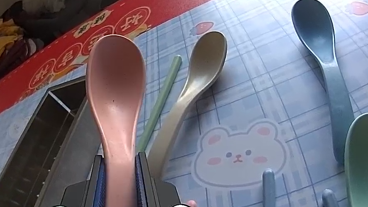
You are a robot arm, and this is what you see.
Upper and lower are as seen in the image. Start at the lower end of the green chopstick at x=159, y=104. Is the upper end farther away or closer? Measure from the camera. farther away
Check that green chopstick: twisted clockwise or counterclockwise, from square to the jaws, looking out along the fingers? CW
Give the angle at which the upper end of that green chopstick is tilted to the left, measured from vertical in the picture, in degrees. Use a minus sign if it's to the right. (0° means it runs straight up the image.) -23
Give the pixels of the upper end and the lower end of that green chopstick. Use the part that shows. x=179, y=55 and x=138, y=152
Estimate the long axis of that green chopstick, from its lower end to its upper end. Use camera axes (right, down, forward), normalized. (0.29, -0.80, 0.52)
